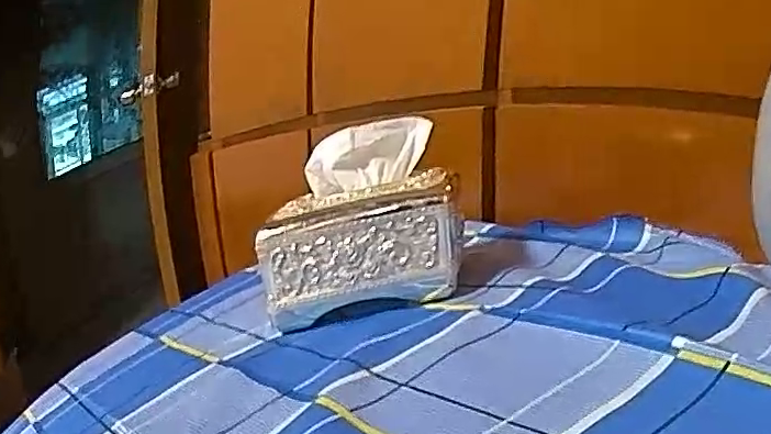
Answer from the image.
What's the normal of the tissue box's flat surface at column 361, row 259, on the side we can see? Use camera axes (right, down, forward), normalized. [-0.10, 0.19, -0.98]
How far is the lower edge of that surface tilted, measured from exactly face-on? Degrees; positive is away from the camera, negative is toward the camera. 15
